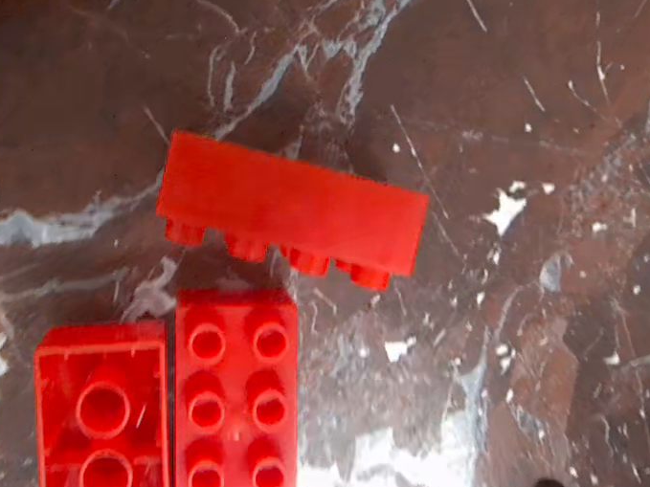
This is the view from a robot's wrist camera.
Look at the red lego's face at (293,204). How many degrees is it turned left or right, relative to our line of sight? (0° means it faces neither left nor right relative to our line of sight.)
10° right

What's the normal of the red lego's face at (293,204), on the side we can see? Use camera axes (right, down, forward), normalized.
(0.22, 0.14, -0.96)

